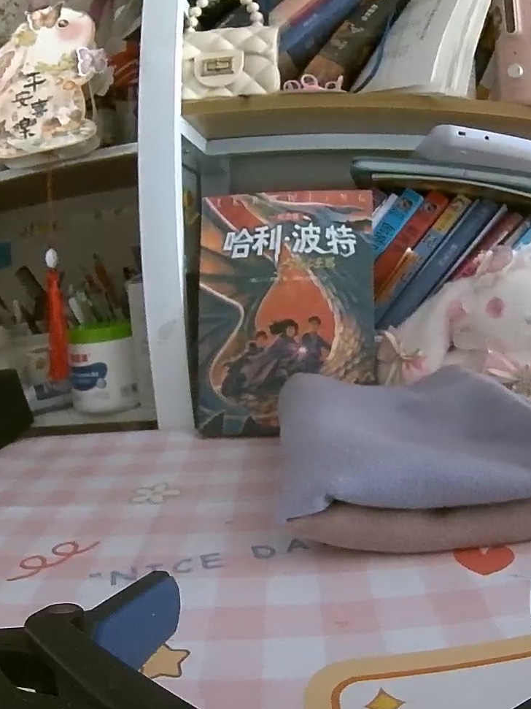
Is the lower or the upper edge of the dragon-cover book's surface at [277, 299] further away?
Upper
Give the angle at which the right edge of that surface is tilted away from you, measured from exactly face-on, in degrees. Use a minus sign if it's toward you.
-17
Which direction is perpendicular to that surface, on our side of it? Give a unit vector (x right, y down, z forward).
x=-0.32, y=-0.08, z=-0.95
